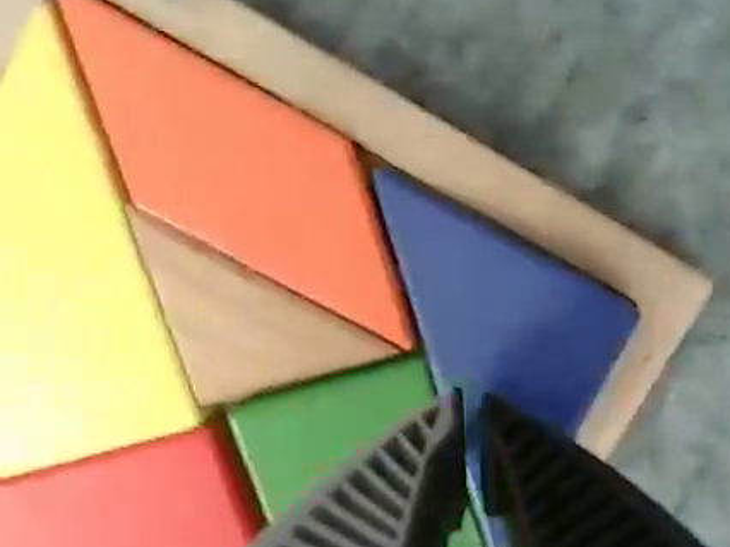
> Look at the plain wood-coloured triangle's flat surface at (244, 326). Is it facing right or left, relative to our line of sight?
left
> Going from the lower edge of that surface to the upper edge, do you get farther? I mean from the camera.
no
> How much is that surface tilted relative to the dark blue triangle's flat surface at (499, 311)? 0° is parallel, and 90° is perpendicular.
2 degrees
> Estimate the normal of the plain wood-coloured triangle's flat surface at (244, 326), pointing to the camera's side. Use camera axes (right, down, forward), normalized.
[-0.18, 0.15, -0.97]
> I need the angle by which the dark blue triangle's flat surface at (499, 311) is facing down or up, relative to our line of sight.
11 degrees down
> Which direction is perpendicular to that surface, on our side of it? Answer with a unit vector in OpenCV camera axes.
[-0.22, 0.14, -0.97]
